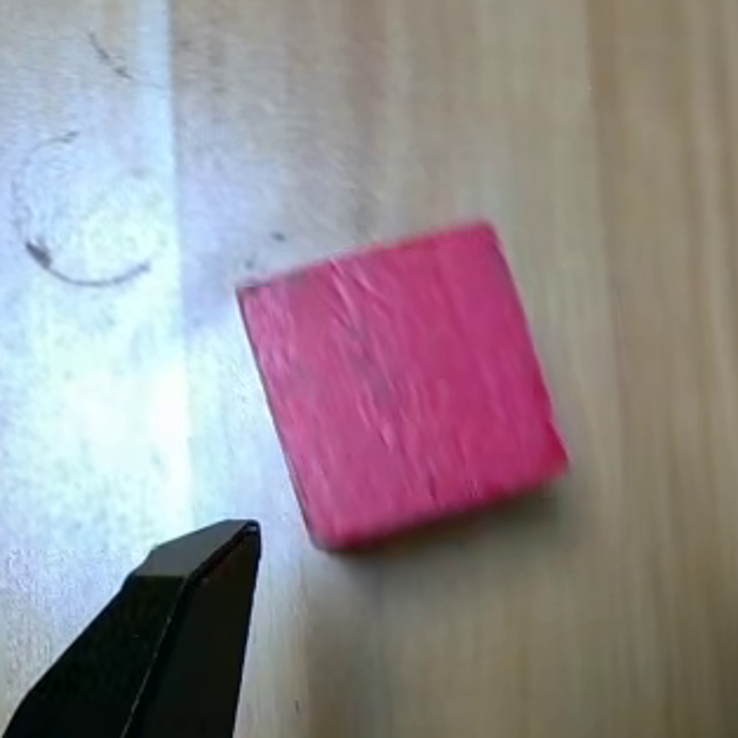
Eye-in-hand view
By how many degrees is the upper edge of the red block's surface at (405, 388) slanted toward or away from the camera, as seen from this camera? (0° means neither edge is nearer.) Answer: 13° away
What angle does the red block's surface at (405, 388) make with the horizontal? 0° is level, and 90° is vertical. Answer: 1°
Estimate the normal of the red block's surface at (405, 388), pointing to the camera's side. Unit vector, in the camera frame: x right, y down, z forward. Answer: (-0.01, -0.24, -0.97)
